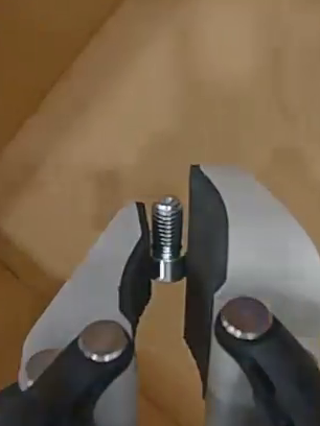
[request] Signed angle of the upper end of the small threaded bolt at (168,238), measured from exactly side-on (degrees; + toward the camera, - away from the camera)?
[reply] 10
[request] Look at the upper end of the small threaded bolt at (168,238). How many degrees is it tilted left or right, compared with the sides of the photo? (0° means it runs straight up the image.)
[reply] 1° left.
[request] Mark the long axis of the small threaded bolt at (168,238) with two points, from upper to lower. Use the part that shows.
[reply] (167,195) and (169,282)
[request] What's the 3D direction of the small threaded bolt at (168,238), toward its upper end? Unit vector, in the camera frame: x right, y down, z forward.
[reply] [-0.03, -0.99, -0.11]
